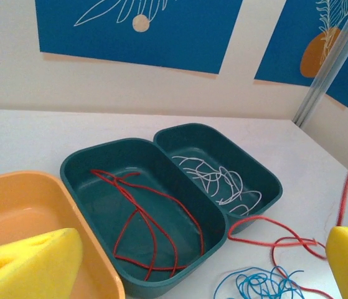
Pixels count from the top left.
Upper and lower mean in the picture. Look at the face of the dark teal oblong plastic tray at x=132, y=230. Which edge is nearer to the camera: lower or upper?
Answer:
Lower
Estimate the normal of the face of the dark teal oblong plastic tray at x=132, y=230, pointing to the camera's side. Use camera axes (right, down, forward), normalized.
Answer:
[0.19, -0.77, -0.61]
